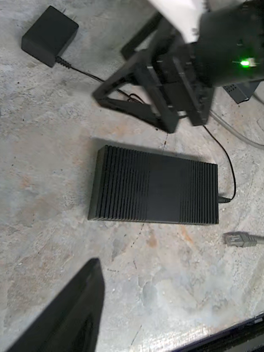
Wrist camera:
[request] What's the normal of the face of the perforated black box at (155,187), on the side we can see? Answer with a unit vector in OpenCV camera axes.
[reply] x=0.33, y=-0.16, z=-0.93
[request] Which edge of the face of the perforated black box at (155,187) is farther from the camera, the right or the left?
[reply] Right
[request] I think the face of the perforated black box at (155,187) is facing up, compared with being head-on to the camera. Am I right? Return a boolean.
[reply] True
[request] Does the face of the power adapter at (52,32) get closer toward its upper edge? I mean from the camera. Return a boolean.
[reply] False
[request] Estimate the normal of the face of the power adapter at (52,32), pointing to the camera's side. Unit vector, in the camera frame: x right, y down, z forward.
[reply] x=0.36, y=-0.14, z=-0.92
